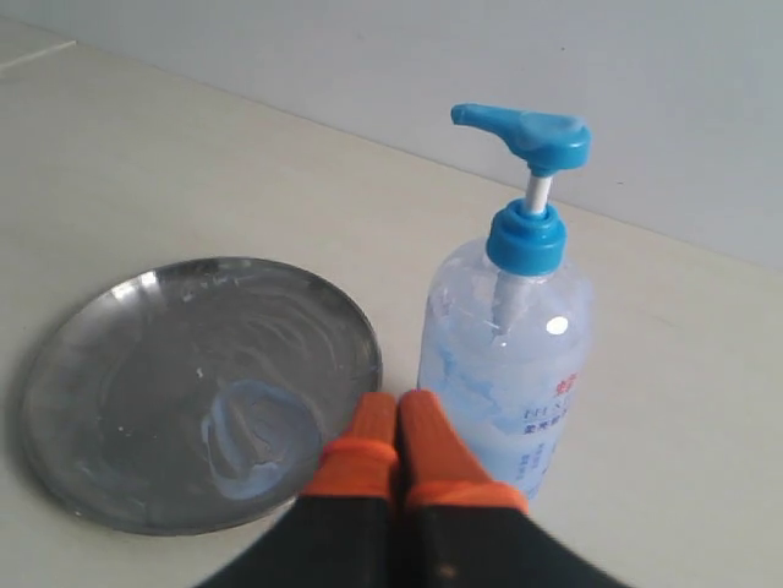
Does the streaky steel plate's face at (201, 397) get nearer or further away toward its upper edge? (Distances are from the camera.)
Further away
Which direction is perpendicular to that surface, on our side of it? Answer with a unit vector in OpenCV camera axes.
x=0.07, y=-0.73, z=-0.68
